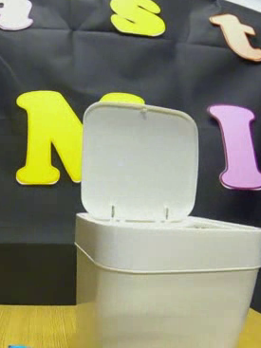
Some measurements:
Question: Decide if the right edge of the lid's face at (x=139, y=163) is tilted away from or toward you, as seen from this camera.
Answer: Away

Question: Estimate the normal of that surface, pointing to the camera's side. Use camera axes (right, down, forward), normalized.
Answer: x=0.32, y=-0.04, z=-0.95

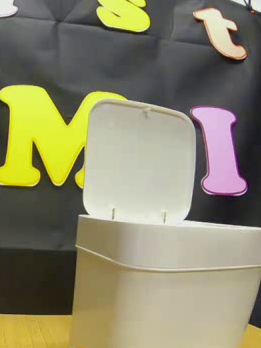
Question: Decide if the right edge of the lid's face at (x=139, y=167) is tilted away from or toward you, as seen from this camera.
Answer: Away

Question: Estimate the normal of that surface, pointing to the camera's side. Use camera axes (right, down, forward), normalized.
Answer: x=0.45, y=-0.06, z=-0.89

